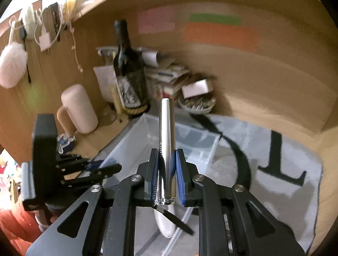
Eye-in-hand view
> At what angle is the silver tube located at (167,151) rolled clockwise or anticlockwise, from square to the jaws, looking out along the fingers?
1° clockwise
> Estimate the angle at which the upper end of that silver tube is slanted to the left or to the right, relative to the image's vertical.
1° to the right
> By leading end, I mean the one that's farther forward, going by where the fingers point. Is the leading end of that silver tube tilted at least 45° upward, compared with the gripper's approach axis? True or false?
true
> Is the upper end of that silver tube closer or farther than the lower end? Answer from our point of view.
farther
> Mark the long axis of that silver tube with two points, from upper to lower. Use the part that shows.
(168,98) and (166,204)
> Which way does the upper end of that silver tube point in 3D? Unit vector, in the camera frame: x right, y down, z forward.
[0.01, -0.95, 0.30]
